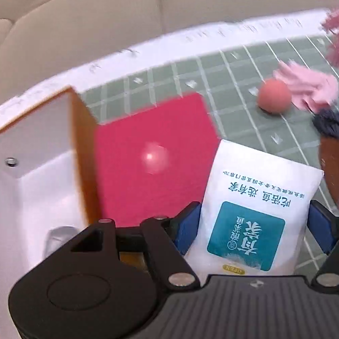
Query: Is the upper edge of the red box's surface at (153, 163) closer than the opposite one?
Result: No.
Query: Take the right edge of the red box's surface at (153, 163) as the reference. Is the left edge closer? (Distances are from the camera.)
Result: No.
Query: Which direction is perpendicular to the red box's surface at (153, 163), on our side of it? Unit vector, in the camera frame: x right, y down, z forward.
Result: (-0.24, -0.42, -0.88)
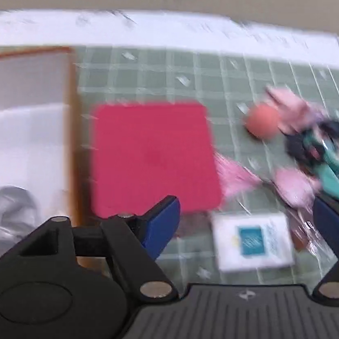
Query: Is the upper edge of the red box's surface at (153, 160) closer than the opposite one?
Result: No.
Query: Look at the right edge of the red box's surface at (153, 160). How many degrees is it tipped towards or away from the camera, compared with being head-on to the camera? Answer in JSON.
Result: {"direction": "away", "degrees": 3}
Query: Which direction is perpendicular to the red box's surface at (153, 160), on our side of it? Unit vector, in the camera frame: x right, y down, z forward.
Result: (0.10, -0.40, -0.91)
